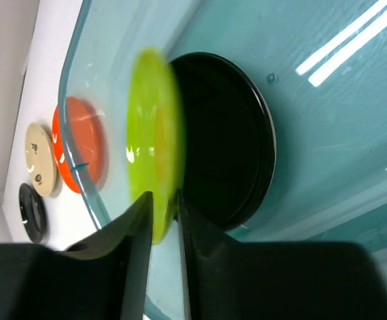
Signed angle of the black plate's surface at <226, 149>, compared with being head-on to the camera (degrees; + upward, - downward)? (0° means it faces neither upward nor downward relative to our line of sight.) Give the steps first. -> Normal (right, down, forward): (-0.58, 0.09, -0.81)
Result: -3
